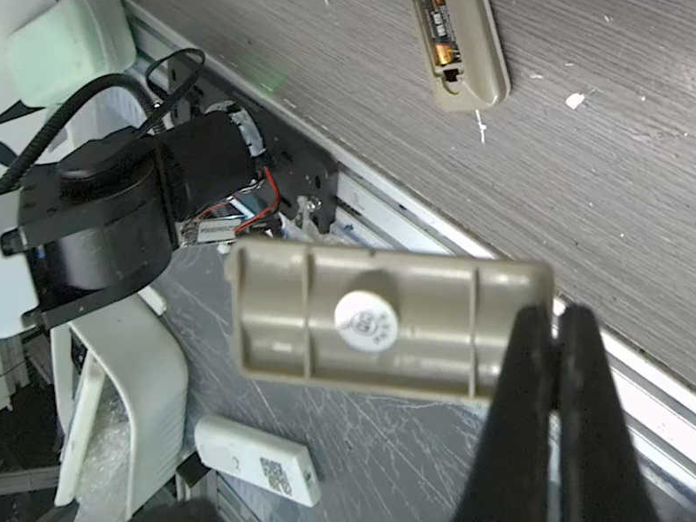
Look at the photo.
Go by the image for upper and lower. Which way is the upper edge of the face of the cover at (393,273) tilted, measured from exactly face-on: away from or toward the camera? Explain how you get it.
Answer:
Normal (right, down, forward): [-0.39, 0.43, -0.81]
Result: Toward.
